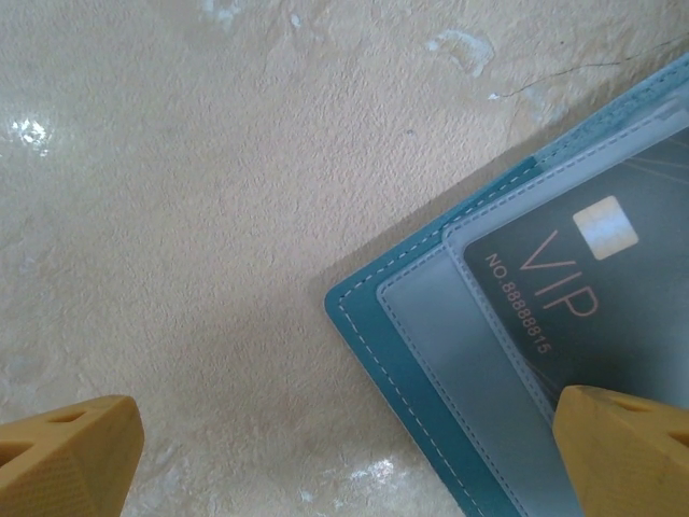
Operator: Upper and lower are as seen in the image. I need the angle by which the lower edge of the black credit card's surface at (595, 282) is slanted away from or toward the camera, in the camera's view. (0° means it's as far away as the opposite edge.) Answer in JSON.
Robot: {"direction": "away", "degrees": 12}
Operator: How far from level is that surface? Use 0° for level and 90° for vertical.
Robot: 9 degrees
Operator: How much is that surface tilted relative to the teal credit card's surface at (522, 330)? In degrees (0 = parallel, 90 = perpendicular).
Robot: 1 degree
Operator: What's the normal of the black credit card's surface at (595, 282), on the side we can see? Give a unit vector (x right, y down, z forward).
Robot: (-0.24, 0.16, -0.96)
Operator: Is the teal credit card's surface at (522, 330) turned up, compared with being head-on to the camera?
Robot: no
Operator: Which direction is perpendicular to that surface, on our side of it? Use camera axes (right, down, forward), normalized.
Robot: (-0.25, 0.17, -0.95)
